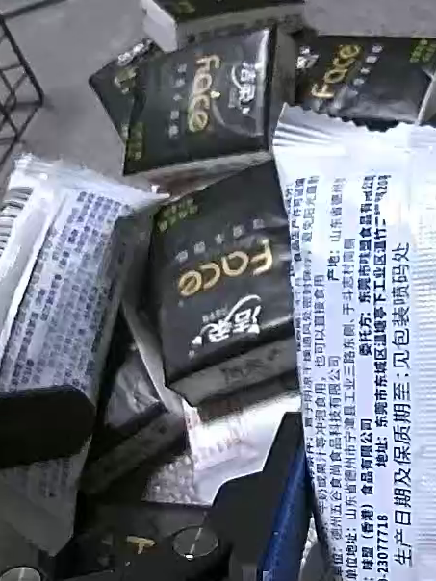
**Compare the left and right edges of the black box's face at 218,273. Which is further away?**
The left edge

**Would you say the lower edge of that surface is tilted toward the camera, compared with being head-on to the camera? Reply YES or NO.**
YES

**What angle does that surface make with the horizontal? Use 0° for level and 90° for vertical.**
1°

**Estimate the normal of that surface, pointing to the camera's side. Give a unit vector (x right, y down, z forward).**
(-0.45, -0.46, -0.76)

